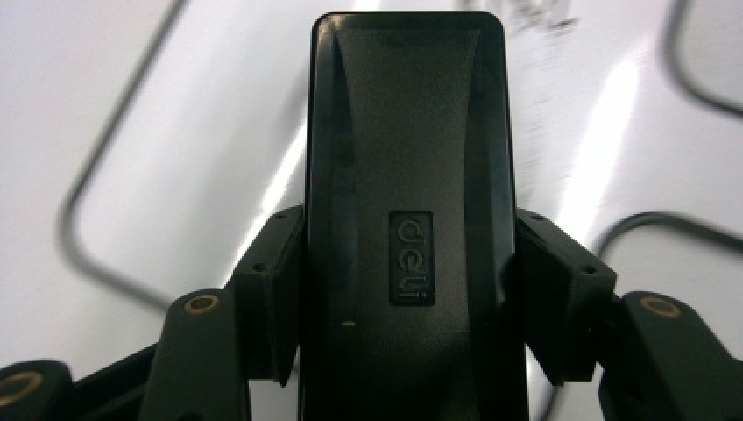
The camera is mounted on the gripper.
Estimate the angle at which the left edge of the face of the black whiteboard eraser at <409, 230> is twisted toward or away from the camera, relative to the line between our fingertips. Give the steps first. Normal (right, down, forward): (-0.03, -0.15, -0.99)
Line between the fingertips: (1.00, 0.00, 0.00)
Result: 2 degrees away.
